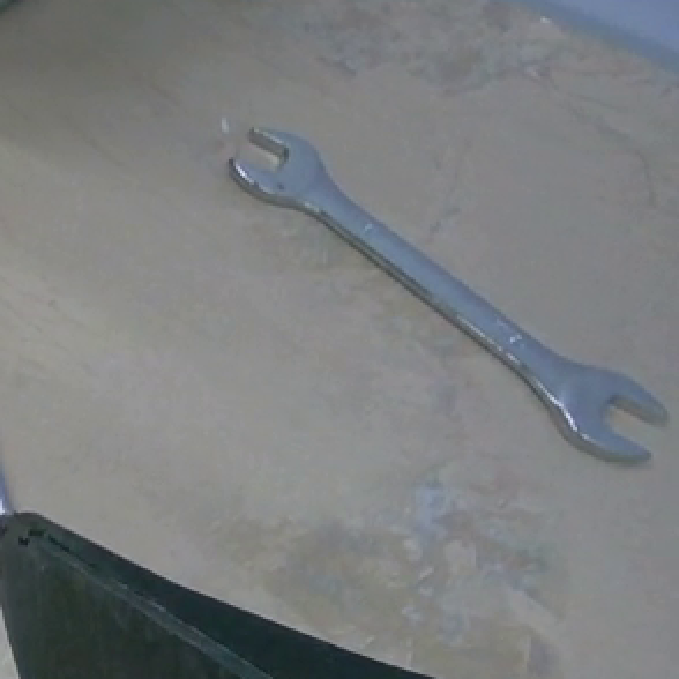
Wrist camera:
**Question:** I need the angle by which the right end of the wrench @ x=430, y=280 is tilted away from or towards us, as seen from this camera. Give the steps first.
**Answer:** Ends: right x=656, y=451; left x=243, y=137
Axis, left to right (right, down, forward): x=0.72, y=0.69, z=-0.07
Result: towards by 3°

